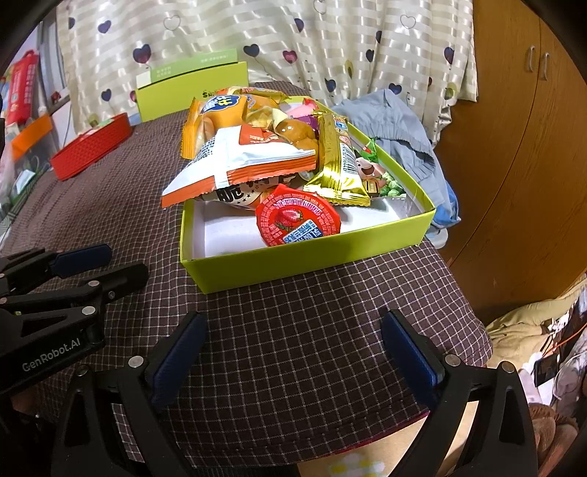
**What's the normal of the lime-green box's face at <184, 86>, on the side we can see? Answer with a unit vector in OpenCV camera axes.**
[0.23, 0.70, -0.68]

